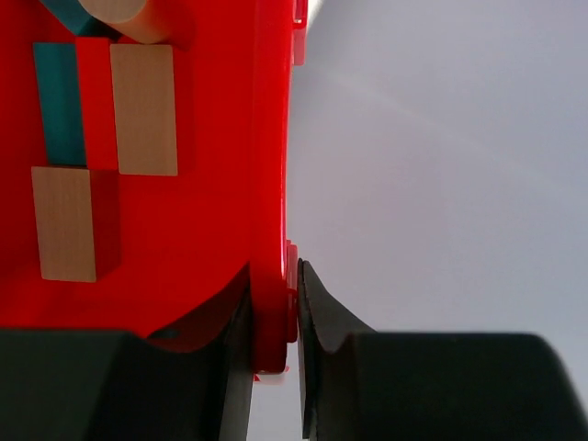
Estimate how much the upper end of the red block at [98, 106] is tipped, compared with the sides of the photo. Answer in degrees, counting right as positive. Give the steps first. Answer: Ends: upper [92, 36]; lower [104, 169]
Result: -5
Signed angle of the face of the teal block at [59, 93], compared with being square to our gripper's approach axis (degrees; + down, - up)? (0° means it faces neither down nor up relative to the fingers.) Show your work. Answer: Normal (right, down, forward): x=0.03, y=0.11, z=-0.99
Fingers: x=0.01, y=-0.77, z=0.64
Result: -44
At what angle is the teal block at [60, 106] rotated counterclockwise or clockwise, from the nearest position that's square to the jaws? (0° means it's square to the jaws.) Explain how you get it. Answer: Ends: upper [52, 41]; lower [66, 166]
Axis, lower to upper (right, down, forward): x=-0.03, y=-0.99, z=-0.13
Fingers: x=0.01, y=-0.77, z=0.64
Result: counterclockwise by 3°
